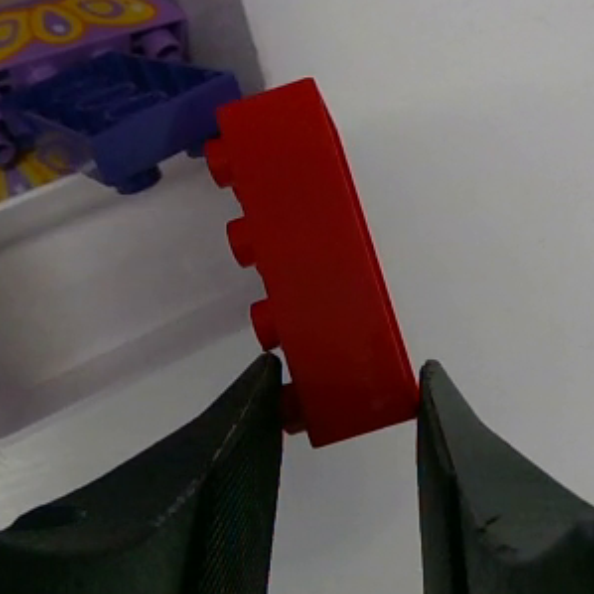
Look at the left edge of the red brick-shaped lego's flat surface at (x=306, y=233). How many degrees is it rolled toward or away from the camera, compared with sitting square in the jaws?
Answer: 3° toward.
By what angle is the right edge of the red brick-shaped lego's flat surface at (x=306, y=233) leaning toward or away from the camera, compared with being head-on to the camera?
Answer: 3° toward.
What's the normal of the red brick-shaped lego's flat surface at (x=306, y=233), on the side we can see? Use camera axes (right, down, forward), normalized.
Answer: (-0.06, -0.07, -1.00)
